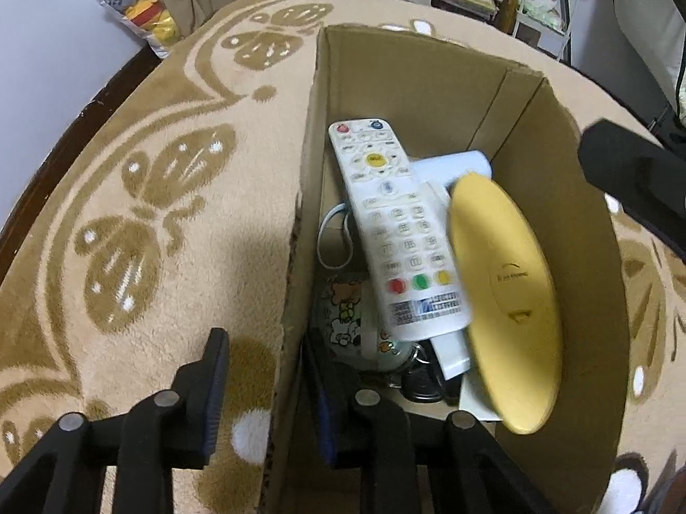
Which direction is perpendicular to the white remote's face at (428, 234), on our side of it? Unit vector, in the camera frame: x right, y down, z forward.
(0.05, -0.50, -0.87)
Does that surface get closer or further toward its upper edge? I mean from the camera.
Further.
